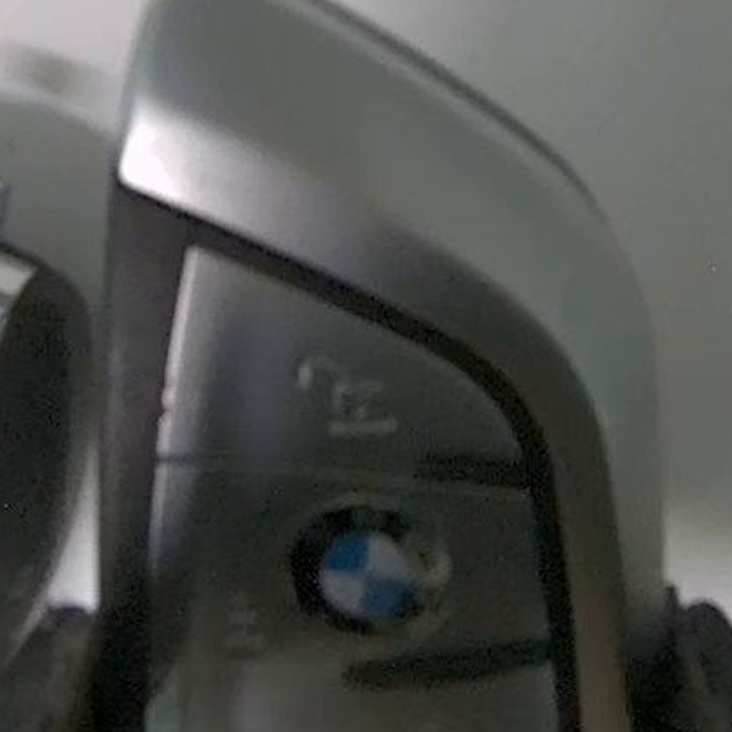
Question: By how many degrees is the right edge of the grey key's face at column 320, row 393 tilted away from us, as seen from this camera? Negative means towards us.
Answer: 4

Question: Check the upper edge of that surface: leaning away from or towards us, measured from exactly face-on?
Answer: towards us

